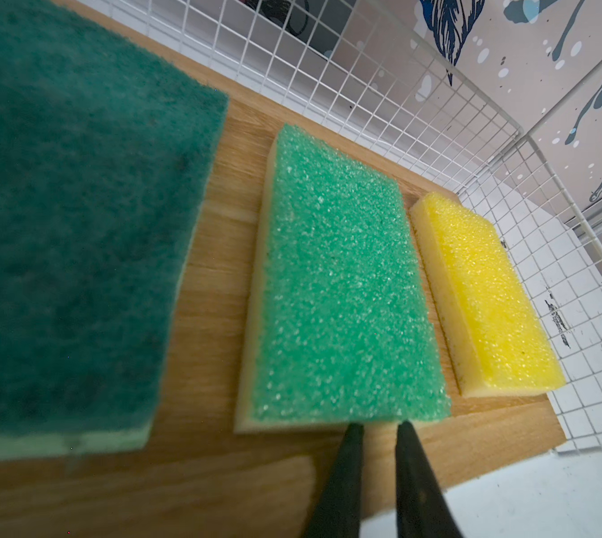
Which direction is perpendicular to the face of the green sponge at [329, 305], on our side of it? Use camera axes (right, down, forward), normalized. x=0.40, y=-0.50, z=-0.77
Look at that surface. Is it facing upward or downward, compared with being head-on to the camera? up
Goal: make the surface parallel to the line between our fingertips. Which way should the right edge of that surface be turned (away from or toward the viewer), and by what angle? turn it toward the viewer by 35°
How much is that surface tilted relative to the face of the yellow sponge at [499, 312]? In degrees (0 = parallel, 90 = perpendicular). 1°
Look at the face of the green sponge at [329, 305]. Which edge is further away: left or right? right
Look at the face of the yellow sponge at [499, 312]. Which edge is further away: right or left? right
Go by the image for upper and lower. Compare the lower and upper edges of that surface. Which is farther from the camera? upper
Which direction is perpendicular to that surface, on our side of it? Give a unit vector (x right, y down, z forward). x=0.40, y=-0.52, z=-0.75
